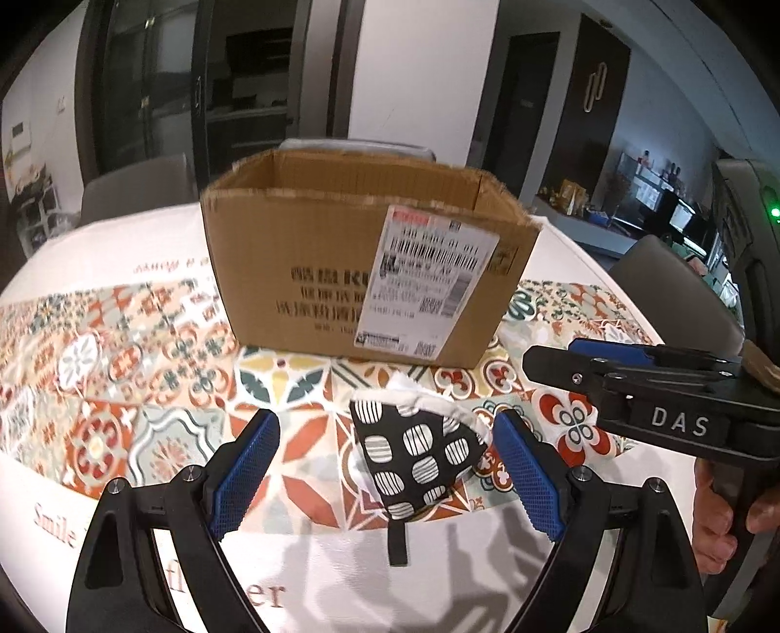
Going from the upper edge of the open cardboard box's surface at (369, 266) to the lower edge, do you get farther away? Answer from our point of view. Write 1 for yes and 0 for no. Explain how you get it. Normal (right, down, forward): [-0.01, 0.67, -0.74]
Result: 1
